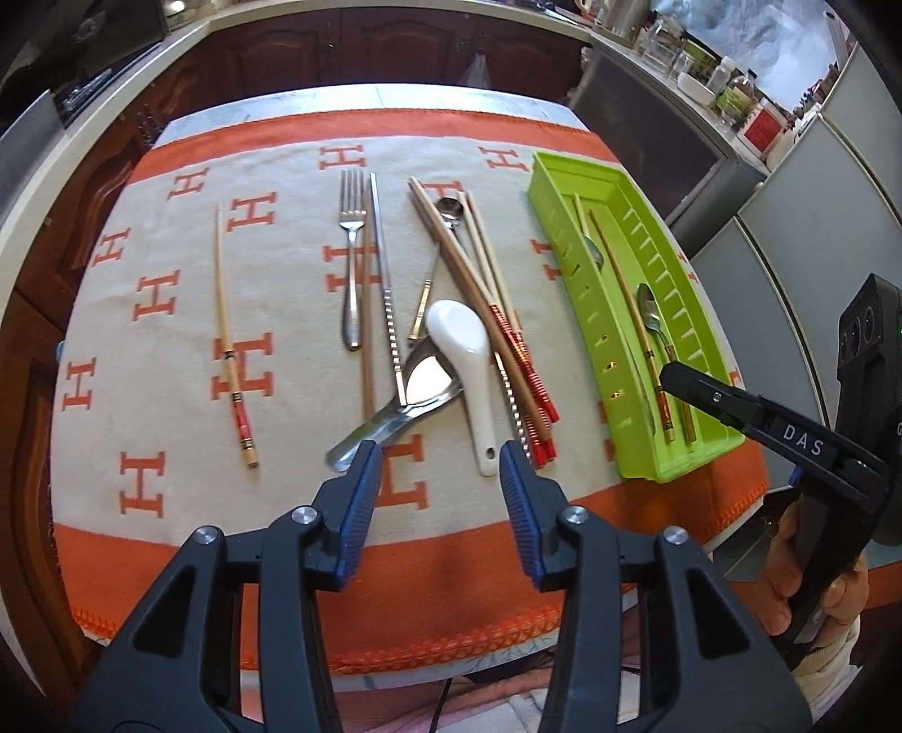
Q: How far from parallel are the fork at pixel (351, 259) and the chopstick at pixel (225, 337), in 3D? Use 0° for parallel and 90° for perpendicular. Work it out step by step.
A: Ends: upper (354, 169); lower (352, 351)
Axis, lower to upper (right, down, forward): x=-0.15, y=-0.92, z=0.35
Other ends: upper (217, 205); lower (254, 467)
Other axis, lower to upper: x=-0.42, y=-0.86, z=0.28
Result: 16°
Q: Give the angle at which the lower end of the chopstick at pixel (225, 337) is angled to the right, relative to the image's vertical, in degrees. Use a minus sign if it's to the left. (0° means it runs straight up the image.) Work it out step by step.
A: Ends: lower (254, 467); upper (217, 205)
Result: 8
